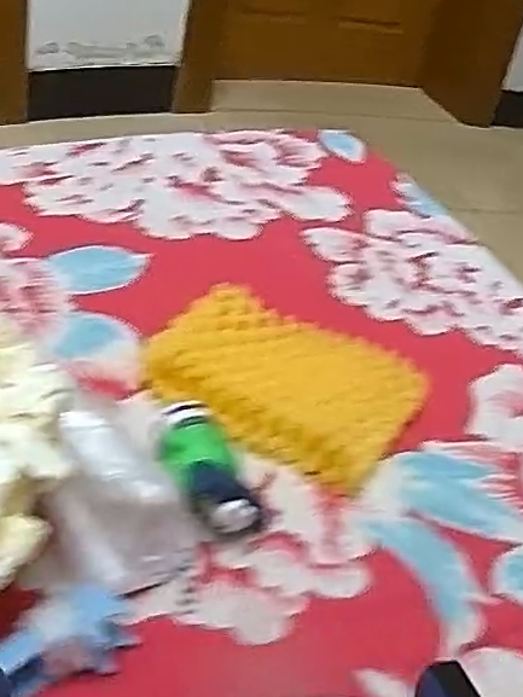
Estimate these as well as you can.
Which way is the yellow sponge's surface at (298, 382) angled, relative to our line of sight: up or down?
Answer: up
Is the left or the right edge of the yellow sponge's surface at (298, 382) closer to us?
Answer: left
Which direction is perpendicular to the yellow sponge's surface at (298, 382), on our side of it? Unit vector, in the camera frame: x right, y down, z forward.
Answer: [0.23, -0.73, -0.64]
